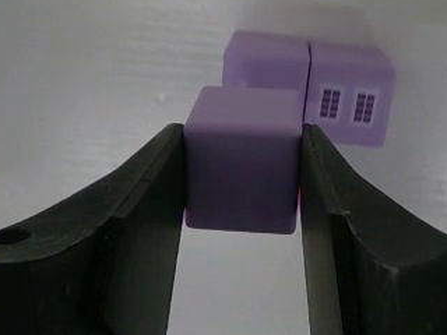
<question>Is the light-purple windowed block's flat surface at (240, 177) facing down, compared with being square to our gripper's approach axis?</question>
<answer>No</answer>
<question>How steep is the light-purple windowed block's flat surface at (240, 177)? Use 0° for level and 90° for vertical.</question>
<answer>2°</answer>
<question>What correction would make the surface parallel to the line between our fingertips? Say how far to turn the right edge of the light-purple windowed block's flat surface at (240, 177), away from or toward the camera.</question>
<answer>Turn it away from the camera by 4°</answer>
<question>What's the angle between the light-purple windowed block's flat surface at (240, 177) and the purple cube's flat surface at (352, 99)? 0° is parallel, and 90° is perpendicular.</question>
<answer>2°</answer>
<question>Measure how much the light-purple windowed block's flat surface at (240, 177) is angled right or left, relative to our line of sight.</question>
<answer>Left by 8°</answer>
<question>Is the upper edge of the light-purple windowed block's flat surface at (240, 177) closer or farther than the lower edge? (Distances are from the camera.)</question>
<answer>Closer</answer>
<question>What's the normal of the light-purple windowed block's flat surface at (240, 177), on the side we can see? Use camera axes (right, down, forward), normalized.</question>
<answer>(-0.14, 0.45, -0.88)</answer>
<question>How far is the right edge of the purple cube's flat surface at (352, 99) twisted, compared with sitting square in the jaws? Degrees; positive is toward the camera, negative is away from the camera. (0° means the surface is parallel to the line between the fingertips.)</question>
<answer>2</answer>
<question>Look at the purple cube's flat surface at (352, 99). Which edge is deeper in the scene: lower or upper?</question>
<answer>Lower</answer>
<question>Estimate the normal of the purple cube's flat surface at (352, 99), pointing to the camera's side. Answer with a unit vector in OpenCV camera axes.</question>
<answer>(-0.11, 0.43, -0.90)</answer>
